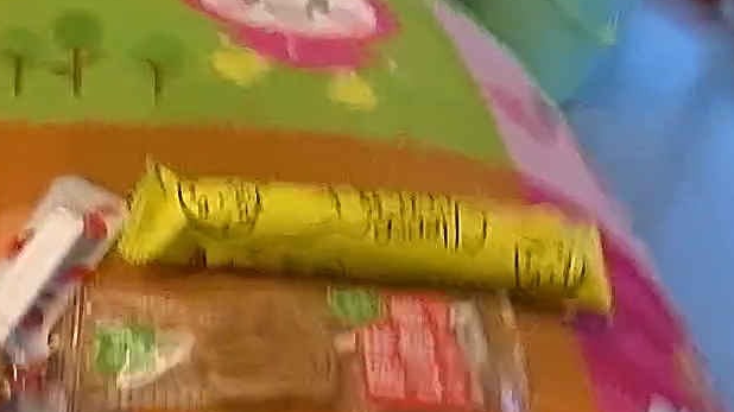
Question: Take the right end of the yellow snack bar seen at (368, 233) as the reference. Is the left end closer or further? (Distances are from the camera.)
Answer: closer

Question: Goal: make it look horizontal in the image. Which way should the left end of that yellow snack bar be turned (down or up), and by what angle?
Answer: turn it 6° down

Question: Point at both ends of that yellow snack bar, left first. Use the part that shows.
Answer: (118, 215) and (613, 270)

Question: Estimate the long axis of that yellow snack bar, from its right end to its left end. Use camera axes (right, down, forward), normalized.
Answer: (-0.98, -0.07, -0.20)

